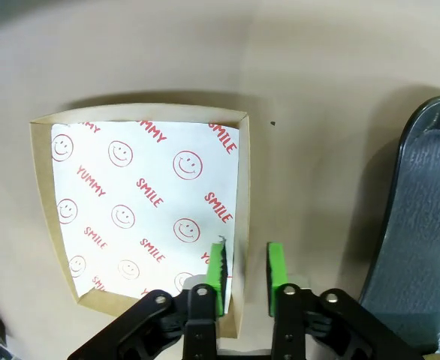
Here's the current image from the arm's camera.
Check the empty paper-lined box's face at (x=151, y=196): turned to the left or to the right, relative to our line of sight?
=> left
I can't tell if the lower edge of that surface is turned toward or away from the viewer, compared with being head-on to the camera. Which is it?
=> away
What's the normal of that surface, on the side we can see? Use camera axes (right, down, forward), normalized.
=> x=-0.16, y=0.34, z=-0.93
